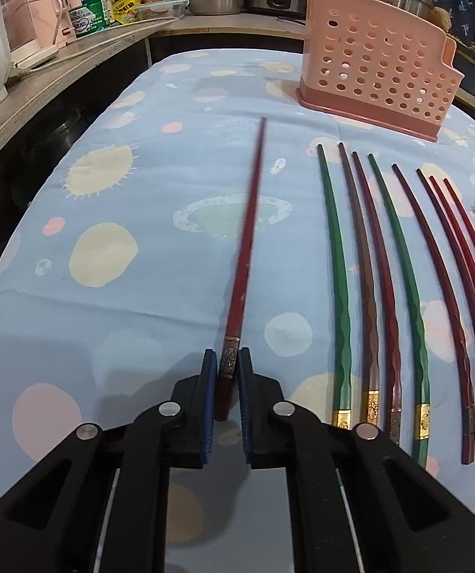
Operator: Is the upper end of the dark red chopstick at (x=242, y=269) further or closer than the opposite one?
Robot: further
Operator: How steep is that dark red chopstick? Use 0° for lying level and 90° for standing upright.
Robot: 0 deg
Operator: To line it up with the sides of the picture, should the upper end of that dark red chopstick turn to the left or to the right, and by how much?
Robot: turn it to the left by 8 deg
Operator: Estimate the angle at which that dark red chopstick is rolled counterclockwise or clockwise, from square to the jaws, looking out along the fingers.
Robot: clockwise by 12 deg
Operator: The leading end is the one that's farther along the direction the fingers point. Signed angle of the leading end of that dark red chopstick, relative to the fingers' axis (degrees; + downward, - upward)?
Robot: -49
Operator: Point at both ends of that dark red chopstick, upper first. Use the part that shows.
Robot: (x=263, y=117) and (x=218, y=420)
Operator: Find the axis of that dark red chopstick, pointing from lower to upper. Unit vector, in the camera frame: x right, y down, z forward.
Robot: x=0.14, y=-0.89, z=0.44
